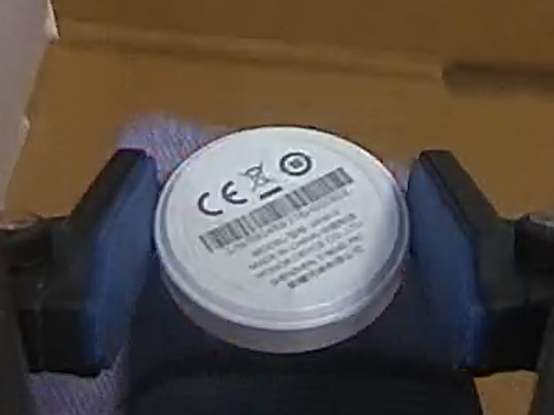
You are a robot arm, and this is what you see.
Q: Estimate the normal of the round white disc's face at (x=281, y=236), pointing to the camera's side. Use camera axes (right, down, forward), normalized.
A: x=-0.03, y=-0.61, z=-0.79
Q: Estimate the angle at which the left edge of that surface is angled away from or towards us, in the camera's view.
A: Away by 2°.
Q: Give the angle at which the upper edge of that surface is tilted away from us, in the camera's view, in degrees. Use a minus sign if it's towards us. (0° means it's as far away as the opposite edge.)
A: 36
